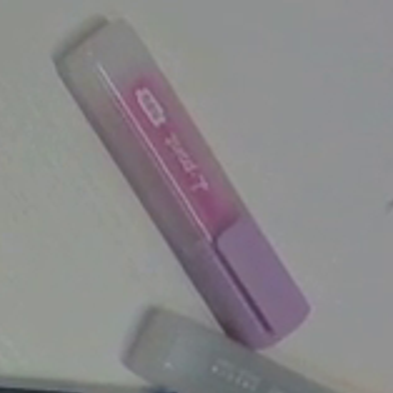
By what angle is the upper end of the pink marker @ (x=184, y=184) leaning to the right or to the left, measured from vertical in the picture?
31° to the left

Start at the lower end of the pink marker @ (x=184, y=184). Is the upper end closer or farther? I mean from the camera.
closer

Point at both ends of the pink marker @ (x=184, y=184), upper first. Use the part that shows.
(x=91, y=32) and (x=278, y=341)

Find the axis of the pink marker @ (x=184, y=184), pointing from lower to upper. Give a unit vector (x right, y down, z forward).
(-0.49, -0.84, -0.23)

